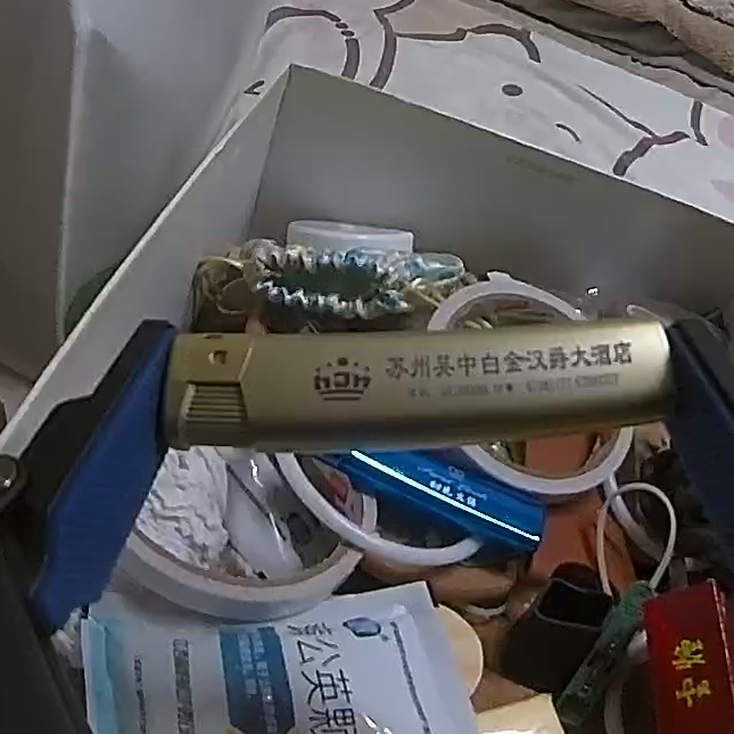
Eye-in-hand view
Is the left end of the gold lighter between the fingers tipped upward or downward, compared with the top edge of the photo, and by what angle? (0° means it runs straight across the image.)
2 degrees down
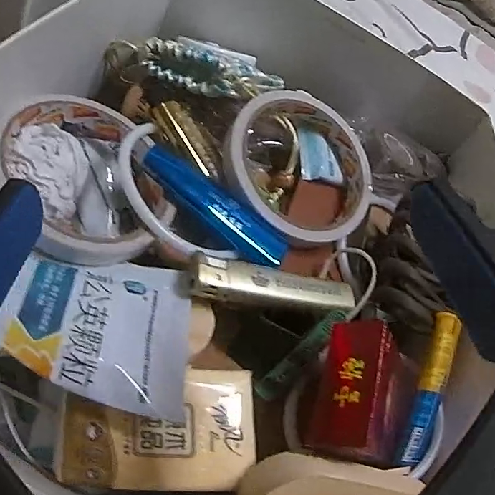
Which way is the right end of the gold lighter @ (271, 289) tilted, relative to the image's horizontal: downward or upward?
Down
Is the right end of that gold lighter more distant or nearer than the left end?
More distant
